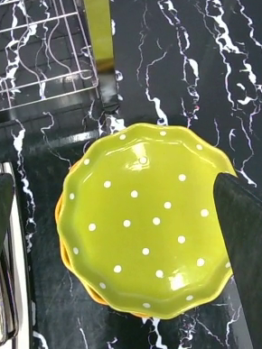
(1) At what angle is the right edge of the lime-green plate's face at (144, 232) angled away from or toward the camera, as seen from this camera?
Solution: toward by 2 deg
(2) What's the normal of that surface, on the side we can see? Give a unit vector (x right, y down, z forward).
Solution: (-0.07, -0.19, -0.98)
